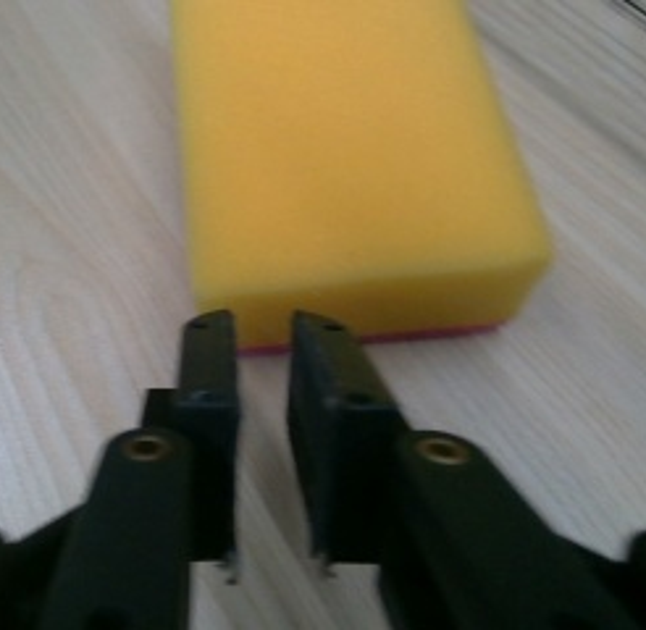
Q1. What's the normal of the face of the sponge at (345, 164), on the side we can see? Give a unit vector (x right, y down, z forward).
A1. [0.06, -0.37, -0.93]

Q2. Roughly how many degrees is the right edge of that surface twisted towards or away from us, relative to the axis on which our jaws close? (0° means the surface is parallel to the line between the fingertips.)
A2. towards us by 8 deg

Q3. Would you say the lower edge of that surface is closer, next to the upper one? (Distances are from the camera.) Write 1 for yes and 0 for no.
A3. 1

